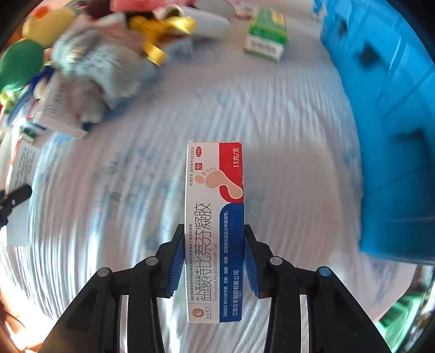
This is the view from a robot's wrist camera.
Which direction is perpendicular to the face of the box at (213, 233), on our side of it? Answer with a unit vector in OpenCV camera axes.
(0.03, -0.29, -0.96)
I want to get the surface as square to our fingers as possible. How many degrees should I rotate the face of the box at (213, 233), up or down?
Turn it 29 deg down.
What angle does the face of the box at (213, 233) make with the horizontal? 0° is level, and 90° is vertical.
2 deg.
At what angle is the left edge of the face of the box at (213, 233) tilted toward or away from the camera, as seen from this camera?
0 deg.
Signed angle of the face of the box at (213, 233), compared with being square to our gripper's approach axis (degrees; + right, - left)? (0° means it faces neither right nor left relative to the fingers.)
0
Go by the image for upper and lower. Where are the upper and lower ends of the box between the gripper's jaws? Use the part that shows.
(216, 141) and (212, 323)
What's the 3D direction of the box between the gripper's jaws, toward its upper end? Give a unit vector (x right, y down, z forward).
(0.02, -0.96, 0.29)
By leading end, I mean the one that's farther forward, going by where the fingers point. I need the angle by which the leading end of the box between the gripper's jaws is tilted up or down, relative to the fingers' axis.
61 deg up.
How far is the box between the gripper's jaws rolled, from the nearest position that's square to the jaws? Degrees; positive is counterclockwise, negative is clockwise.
-1
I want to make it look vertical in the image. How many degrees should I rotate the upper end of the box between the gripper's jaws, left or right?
Turn it 1 deg left.
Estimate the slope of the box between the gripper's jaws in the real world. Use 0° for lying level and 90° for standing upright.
0 deg.
